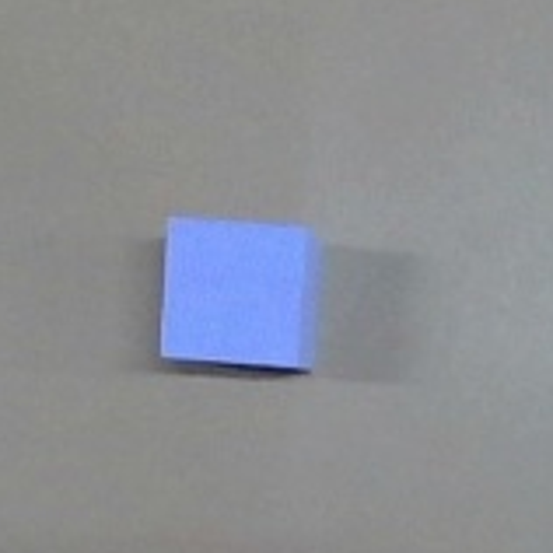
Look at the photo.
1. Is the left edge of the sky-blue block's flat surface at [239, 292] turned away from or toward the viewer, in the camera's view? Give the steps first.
Normal (right, down, forward): [-0.15, -0.08, -0.99]
Result: Away.
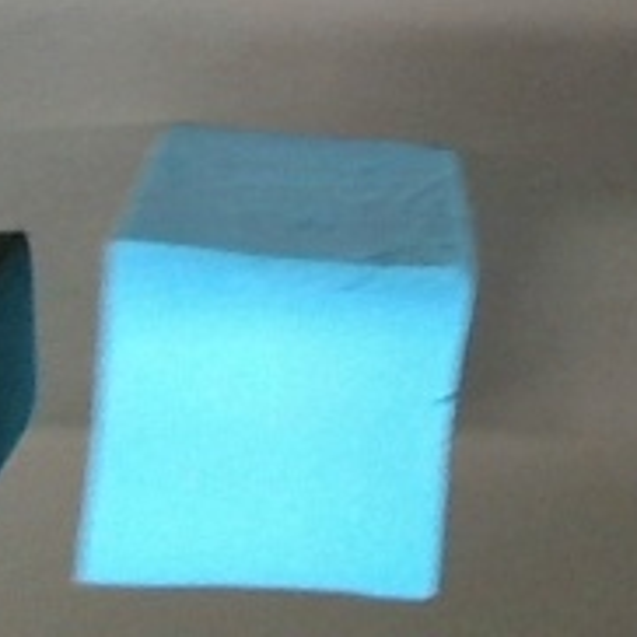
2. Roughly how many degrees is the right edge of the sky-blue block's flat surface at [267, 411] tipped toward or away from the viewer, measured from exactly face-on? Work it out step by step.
Normal (right, down, forward): [-0.03, 0.45, -0.89]
Result: Toward by 4°.
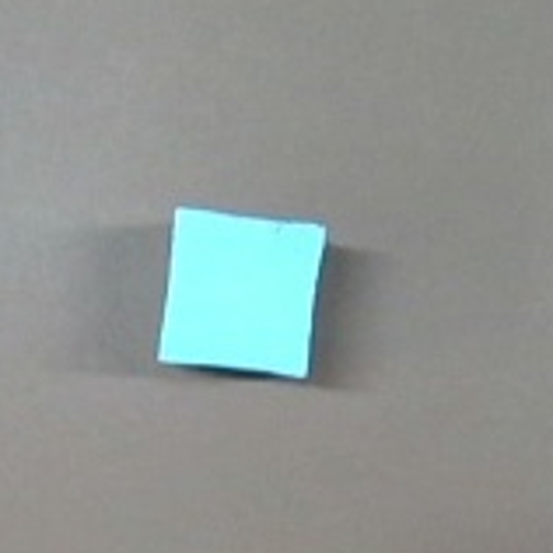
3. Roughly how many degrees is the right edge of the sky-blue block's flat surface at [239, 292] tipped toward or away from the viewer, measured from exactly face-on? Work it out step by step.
Normal (right, down, forward): [0.04, -0.03, -1.00]
Result: Away by 1°.
